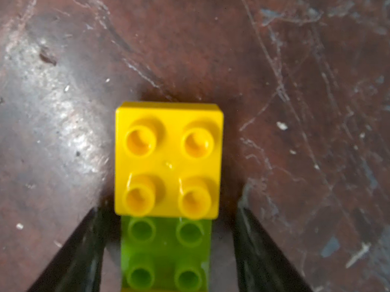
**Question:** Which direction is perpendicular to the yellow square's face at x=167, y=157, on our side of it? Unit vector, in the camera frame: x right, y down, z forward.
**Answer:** x=0.09, y=0.32, z=-0.94

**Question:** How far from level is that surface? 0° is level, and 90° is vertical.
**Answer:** 3 degrees

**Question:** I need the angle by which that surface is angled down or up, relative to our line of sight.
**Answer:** 21 degrees down

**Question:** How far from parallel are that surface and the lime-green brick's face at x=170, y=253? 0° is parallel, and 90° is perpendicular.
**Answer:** 5 degrees

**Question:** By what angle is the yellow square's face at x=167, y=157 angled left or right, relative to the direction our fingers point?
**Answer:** 0 degrees

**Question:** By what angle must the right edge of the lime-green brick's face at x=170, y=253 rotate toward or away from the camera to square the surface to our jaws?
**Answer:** 0 degrees

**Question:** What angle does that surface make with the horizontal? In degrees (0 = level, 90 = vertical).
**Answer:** 2 degrees

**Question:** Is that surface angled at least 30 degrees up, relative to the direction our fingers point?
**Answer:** no

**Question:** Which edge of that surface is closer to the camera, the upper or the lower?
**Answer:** upper

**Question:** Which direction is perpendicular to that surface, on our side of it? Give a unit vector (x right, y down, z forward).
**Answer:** x=0.10, y=0.39, z=-0.91

